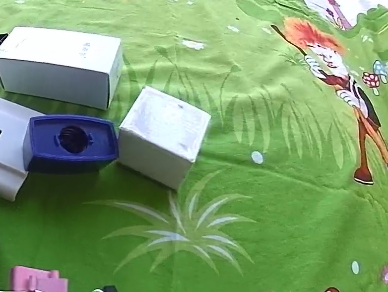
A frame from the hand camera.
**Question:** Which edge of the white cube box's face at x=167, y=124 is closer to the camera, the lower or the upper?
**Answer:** the lower edge

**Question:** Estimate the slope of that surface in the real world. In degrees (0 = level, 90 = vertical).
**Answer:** 2°

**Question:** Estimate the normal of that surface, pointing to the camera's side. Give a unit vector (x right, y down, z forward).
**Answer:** x=0.30, y=-0.54, z=-0.78

